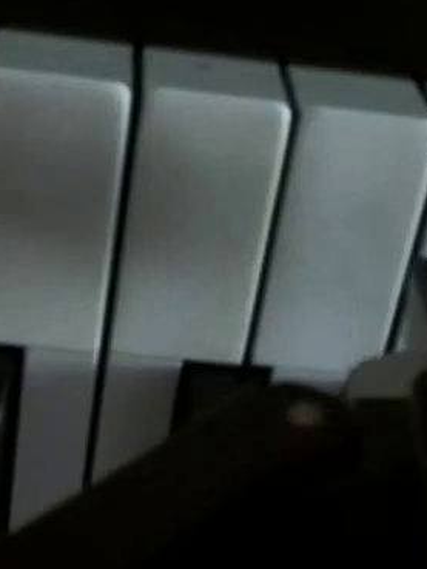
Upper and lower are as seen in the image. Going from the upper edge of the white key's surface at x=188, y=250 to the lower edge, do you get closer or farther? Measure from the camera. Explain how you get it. Normal (right, down, forward): (0.05, 0.53, -0.85)
Result: Farther
